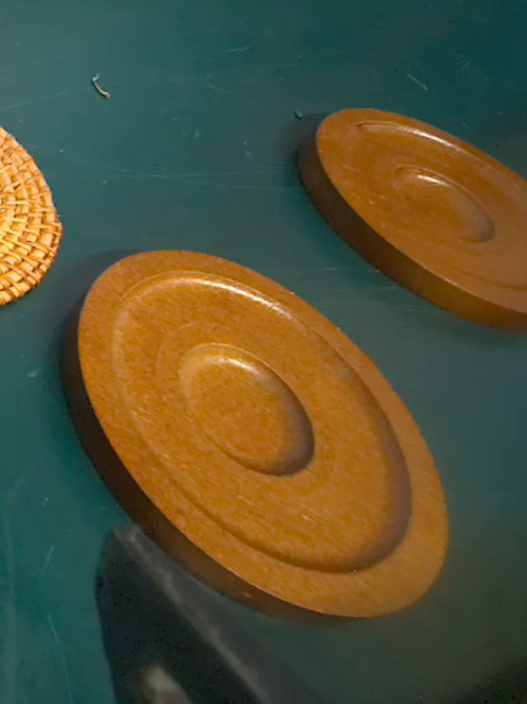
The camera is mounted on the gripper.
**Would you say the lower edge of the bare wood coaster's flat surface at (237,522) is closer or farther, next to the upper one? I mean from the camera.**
Closer

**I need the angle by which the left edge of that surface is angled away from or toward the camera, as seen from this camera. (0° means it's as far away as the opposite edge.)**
Toward the camera by 39 degrees

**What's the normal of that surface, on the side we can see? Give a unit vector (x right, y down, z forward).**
[0.61, -0.47, -0.64]

